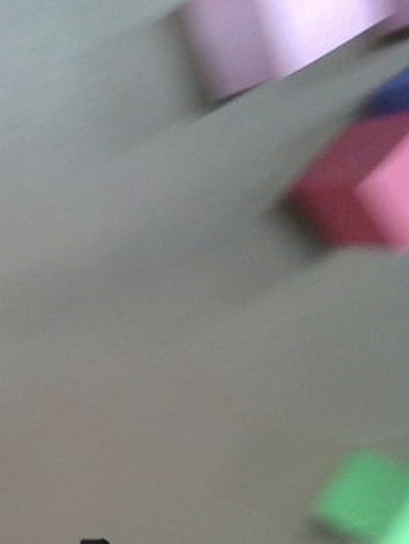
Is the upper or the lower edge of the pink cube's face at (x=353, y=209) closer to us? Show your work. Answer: Normal (right, down, forward): (-0.60, 0.69, -0.41)
Result: The upper edge.
